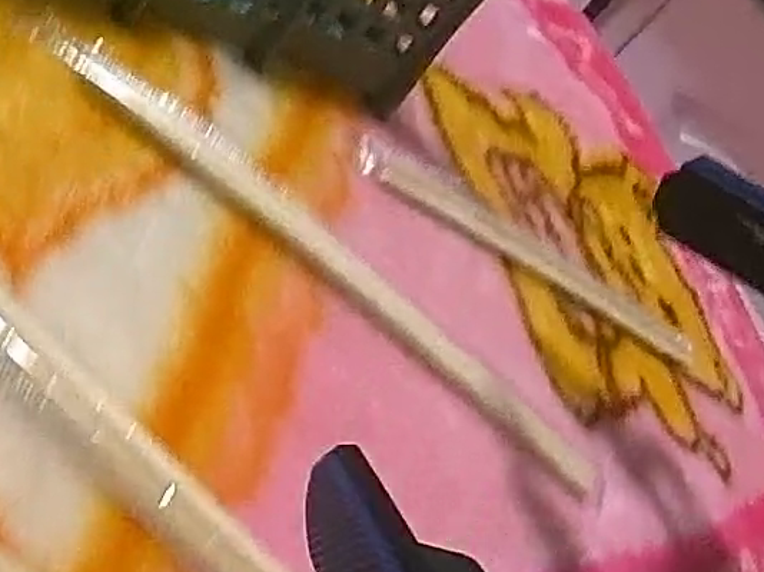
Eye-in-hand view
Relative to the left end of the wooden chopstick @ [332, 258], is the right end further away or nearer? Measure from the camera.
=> further away
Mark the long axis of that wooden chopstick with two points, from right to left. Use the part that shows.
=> [591, 490] and [55, 39]
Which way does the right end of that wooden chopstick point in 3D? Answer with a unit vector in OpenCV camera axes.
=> [0.74, 0.62, 0.27]
